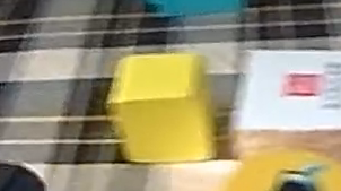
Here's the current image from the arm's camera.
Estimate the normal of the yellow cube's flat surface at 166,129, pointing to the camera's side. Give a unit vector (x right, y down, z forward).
(-0.11, 0.57, -0.81)
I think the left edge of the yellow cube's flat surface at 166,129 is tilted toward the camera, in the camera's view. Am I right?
No.
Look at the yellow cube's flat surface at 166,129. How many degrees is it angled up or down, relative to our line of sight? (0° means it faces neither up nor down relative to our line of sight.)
38° down.
